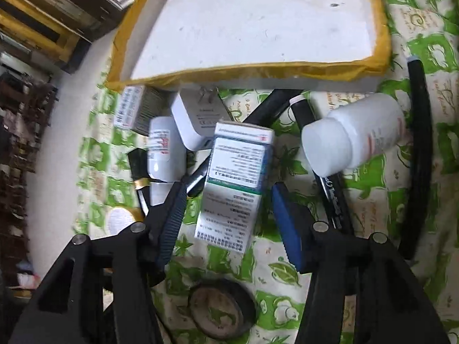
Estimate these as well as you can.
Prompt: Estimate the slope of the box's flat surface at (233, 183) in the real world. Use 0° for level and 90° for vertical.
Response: 15°

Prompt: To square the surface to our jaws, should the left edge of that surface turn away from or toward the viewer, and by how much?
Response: turn it 15° toward the viewer

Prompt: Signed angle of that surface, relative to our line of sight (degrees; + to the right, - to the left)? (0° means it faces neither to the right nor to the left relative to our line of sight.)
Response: -14

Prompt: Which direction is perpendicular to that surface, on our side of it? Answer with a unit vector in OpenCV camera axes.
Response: (-0.26, 0.04, -0.96)

